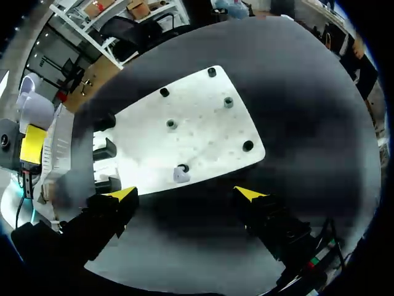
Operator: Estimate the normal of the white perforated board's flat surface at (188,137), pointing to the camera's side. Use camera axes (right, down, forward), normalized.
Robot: (-0.25, -0.20, -0.95)
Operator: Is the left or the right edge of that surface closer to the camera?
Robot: The right edge
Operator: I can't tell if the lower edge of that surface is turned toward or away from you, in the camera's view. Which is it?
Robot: Toward me
